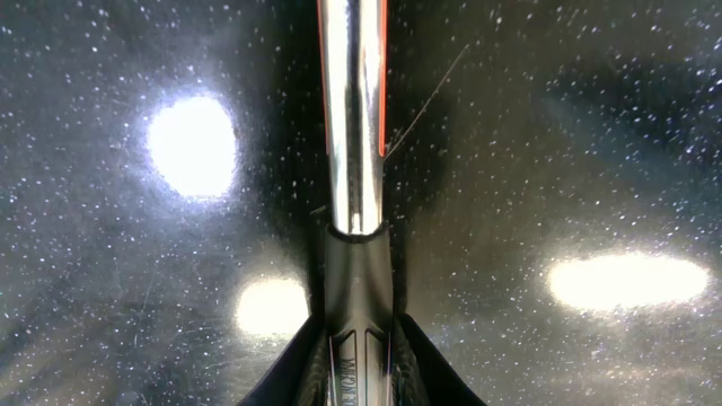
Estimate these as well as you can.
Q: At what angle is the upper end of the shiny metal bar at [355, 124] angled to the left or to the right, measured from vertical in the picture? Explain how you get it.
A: Ends: upper [352, 0]; lower [358, 235]
Result: 1 degree left
